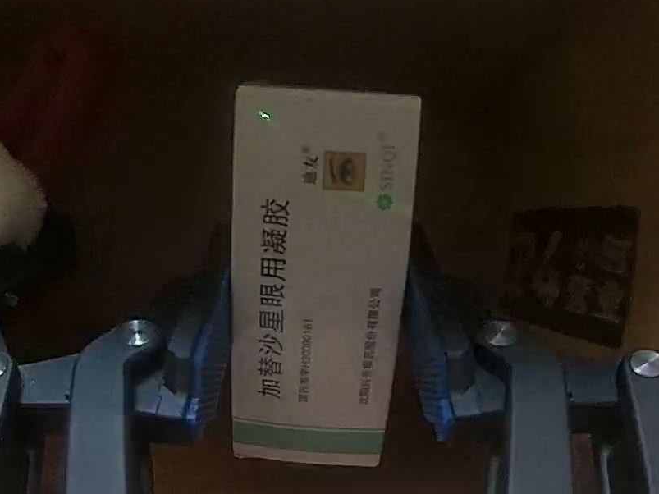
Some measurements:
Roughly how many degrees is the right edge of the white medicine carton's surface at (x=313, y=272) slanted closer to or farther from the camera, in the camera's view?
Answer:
Closer to the camera by 4 deg.
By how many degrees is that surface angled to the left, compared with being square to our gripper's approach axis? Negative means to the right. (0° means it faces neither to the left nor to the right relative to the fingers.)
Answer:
3
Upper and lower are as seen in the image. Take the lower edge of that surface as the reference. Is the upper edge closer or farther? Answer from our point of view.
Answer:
Closer.
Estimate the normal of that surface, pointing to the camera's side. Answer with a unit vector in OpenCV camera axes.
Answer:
(-0.03, 0.28, -0.96)
